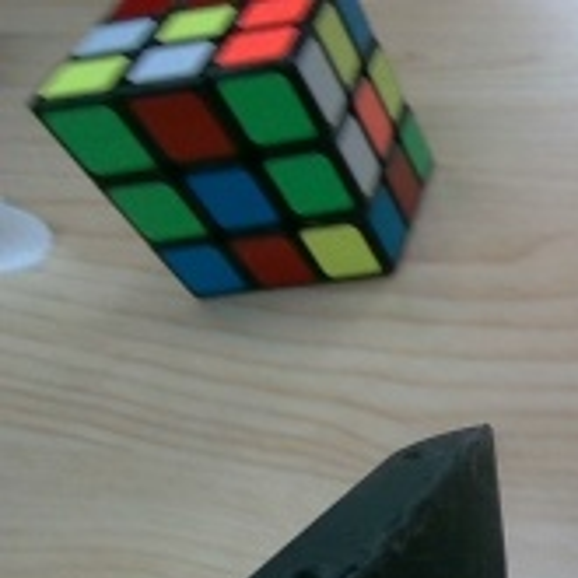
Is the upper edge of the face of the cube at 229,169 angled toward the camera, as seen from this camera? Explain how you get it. Normal (right, down, forward): x=-0.27, y=0.66, z=-0.70
Result: Yes
